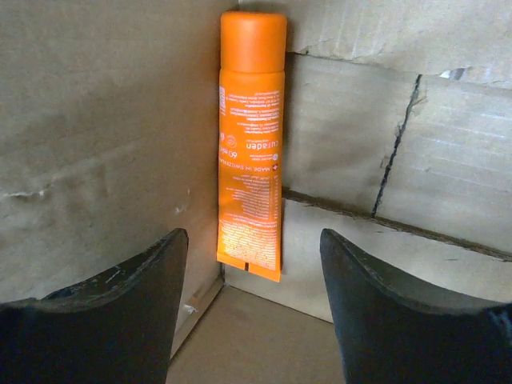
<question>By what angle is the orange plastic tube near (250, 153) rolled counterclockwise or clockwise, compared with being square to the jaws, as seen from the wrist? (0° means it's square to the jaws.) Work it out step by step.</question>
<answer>Ends: upper (254, 12); lower (247, 281)
Axis, lower to upper (right, down, forward): x=0.03, y=-0.86, z=-0.50
Fingers: x=0.00, y=-0.76, z=0.65
Result: 3 degrees CW.</answer>
